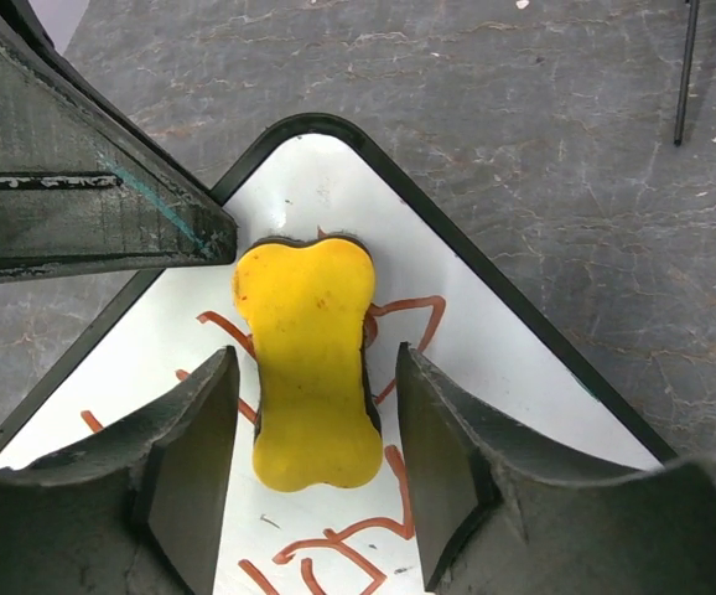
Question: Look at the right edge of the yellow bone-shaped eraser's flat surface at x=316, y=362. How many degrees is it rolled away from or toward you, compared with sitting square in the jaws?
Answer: 0 degrees

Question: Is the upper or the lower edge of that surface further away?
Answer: The lower edge

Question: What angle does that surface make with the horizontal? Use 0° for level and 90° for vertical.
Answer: 41 degrees

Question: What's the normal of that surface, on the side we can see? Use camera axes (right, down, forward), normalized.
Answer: (0.06, 0.21, -0.98)

